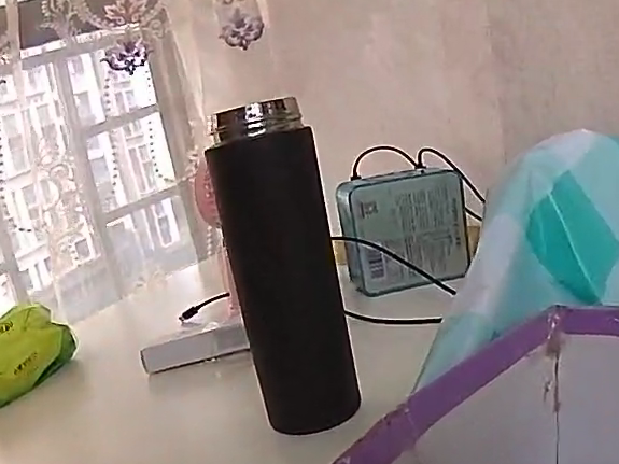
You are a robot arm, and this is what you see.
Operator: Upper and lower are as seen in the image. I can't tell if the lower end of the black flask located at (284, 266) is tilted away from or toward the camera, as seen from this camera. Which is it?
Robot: Away from the camera
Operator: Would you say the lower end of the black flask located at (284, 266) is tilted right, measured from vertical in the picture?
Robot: Yes
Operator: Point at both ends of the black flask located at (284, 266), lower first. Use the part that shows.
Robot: (321, 431) and (250, 103)
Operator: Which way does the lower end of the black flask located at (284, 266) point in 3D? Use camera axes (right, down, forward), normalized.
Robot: [0.20, 0.97, 0.16]
